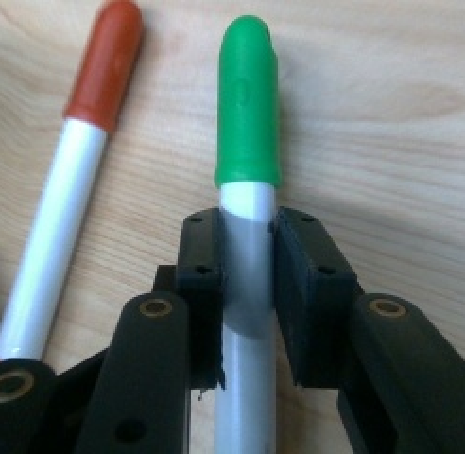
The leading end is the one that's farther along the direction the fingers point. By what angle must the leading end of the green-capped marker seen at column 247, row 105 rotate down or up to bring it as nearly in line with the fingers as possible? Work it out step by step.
Ends: upper column 244, row 15; lower column 250, row 187
Axis, lower to upper (right, down, forward): (-0.02, -0.99, 0.16)
Fingers: (-0.06, -0.31, 0.95)
Result: turn it 63° down
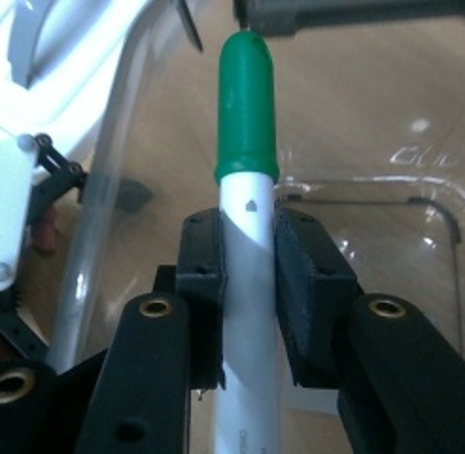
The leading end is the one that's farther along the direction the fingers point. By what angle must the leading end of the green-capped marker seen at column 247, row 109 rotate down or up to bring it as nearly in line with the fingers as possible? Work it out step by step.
Ends: upper column 246, row 31; lower column 248, row 181
Axis, lower to upper (right, down, forward): (0.00, -0.96, 0.27)
Fingers: (-0.06, -0.31, 0.95)
Result: turn it 56° down
